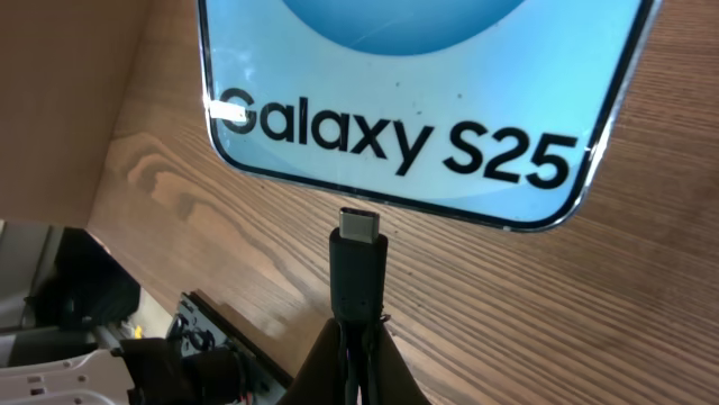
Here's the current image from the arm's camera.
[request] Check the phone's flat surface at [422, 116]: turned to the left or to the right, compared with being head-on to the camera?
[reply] Left
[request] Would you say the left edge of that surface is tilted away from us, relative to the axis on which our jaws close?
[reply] Yes
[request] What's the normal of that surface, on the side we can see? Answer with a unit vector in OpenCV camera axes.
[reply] (-0.34, 0.31, -0.89)
